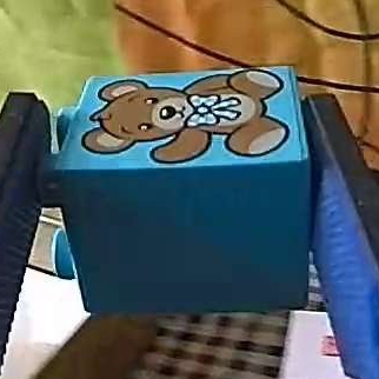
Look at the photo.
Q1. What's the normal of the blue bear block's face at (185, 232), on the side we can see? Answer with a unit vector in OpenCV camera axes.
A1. x=-0.03, y=0.69, z=-0.73

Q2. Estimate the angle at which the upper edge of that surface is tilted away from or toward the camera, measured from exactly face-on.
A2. toward by 47°

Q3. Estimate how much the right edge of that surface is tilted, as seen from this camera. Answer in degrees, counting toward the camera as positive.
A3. 3

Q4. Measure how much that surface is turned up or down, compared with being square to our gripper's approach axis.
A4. down by 8°

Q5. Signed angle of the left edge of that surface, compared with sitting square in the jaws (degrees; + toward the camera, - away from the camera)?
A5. -4

